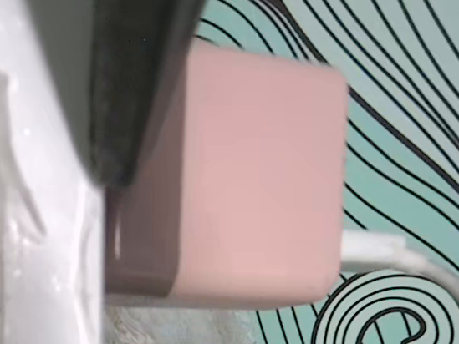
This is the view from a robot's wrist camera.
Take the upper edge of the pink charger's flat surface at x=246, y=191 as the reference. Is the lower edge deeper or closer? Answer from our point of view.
closer

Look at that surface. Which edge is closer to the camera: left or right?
left

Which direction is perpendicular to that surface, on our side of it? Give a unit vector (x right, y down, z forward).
[0.57, -0.29, -0.77]

